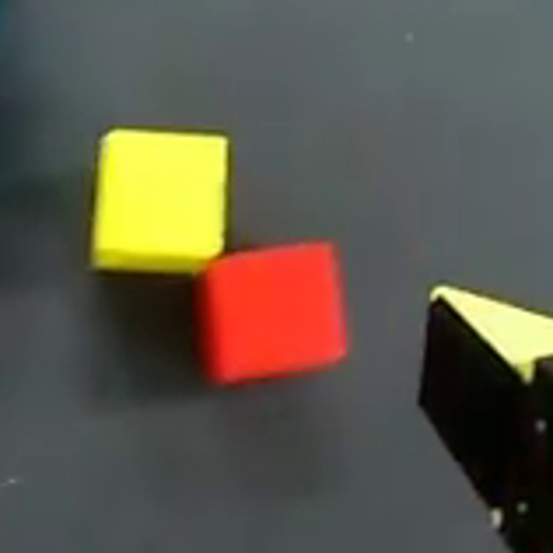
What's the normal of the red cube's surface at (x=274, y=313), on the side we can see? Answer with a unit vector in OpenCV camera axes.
[0.21, -0.17, -0.96]

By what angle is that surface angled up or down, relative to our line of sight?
up by 7 deg

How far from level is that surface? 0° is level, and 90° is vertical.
0 deg

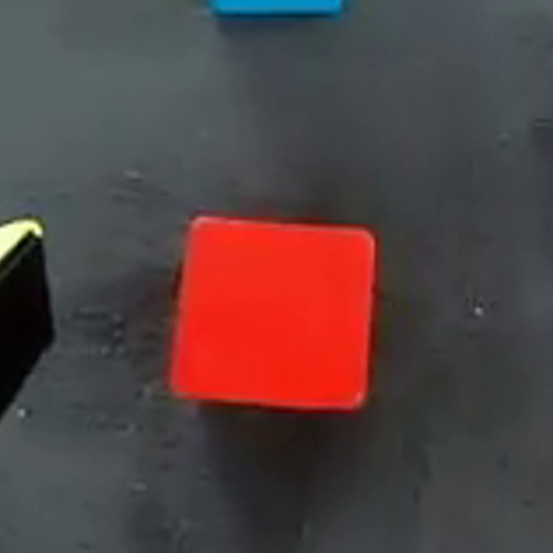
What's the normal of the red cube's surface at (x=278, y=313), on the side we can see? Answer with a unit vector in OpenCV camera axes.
[-0.02, -0.18, -0.98]

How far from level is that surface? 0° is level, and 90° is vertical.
0 deg

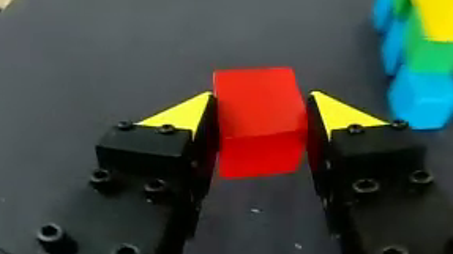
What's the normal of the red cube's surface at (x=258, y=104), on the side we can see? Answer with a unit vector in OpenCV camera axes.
[-0.08, -0.62, -0.78]

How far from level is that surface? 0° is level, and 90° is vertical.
6 deg

